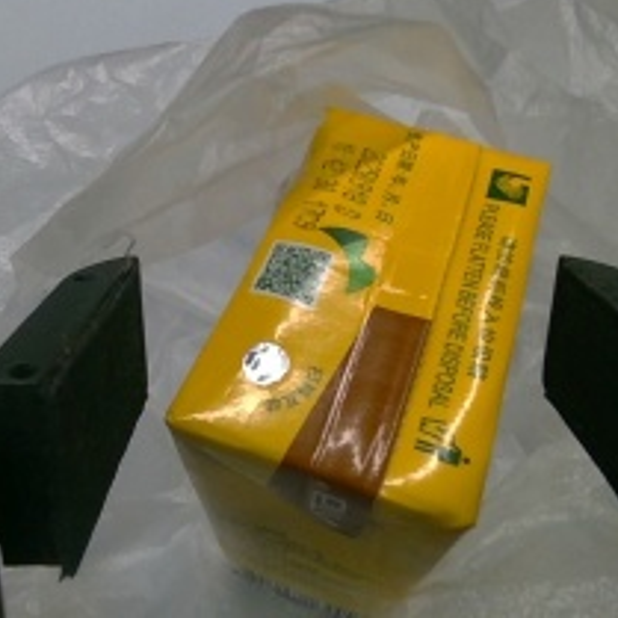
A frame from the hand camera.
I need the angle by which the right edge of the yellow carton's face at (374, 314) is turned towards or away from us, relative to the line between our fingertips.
0°
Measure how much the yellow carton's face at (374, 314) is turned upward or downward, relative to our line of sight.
30° upward
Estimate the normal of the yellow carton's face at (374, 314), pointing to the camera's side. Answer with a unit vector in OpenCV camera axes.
[0.04, -0.51, -0.86]
